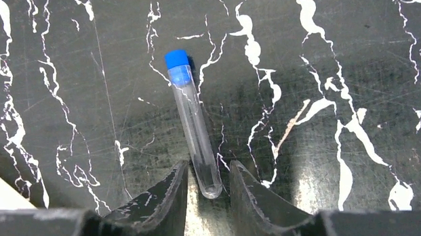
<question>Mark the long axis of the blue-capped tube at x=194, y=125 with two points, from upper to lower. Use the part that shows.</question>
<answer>x=174, y=50 and x=213, y=198</answer>
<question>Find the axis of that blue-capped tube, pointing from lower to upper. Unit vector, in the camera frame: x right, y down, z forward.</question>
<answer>(-0.25, -0.97, 0.02)</answer>
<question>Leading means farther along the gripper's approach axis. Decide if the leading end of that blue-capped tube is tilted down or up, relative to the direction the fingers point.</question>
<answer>up</answer>
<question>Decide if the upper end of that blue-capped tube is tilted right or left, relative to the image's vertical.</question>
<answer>left</answer>
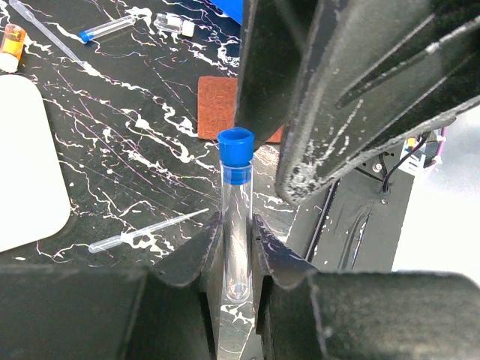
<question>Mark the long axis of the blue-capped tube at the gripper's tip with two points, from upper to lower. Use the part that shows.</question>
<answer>x=237, y=127 and x=236, y=303</answer>
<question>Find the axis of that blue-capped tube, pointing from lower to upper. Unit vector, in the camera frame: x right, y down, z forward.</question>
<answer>(0.01, -0.87, -0.50)</answer>
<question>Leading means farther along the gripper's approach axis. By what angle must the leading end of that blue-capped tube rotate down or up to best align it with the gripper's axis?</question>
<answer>turn it 71 degrees down</answer>
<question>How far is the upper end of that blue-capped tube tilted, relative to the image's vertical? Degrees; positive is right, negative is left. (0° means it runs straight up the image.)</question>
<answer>0</answer>
